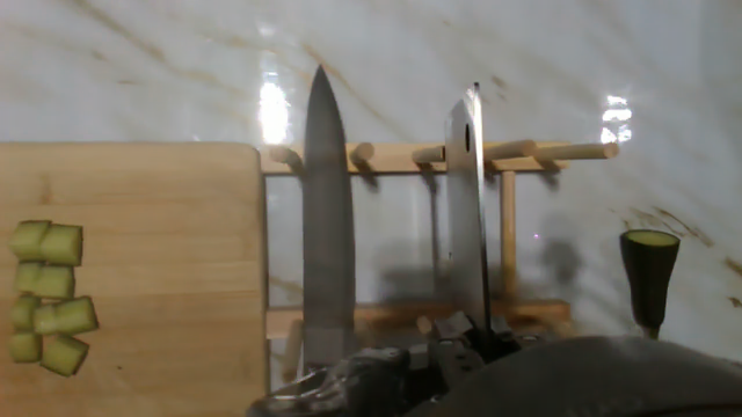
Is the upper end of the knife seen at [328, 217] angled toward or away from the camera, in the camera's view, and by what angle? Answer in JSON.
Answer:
{"direction": "toward", "degrees": 5}
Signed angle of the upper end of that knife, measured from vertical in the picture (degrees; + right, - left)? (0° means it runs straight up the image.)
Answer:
-2
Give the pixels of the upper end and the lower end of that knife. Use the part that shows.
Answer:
[323, 66] and [332, 368]
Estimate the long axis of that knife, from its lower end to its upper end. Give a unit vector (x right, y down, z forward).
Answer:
(-0.03, -1.00, -0.07)
